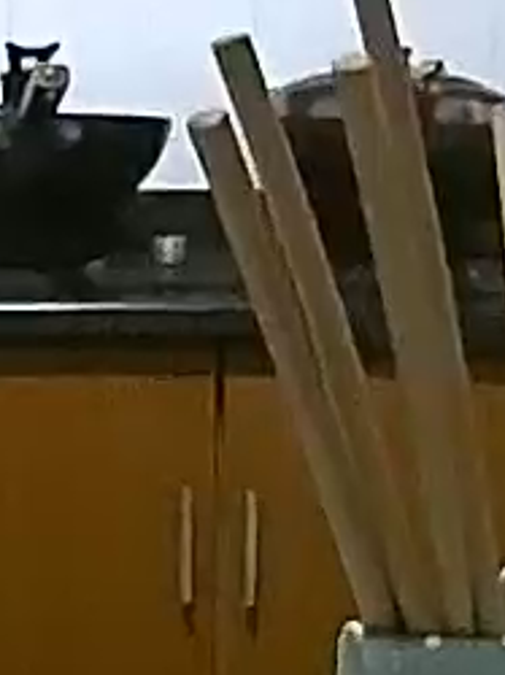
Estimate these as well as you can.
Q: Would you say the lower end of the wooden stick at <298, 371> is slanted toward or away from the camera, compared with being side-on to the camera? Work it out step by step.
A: Ends: lower <384, 633>; upper <204, 112>
Axis, upper to lower (right, down, forward): [0.30, 0.86, 0.42]
Result: Away
